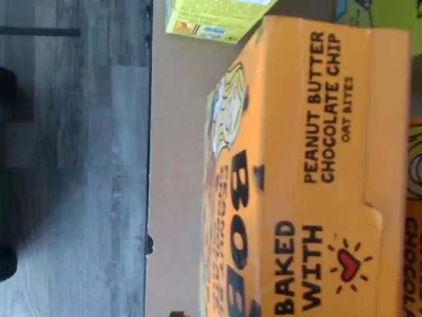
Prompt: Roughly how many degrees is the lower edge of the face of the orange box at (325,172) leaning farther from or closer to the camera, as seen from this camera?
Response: 2° farther

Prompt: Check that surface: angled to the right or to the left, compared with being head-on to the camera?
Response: Right

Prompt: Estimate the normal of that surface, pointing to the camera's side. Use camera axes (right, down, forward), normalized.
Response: [0.12, 0.00, -0.99]

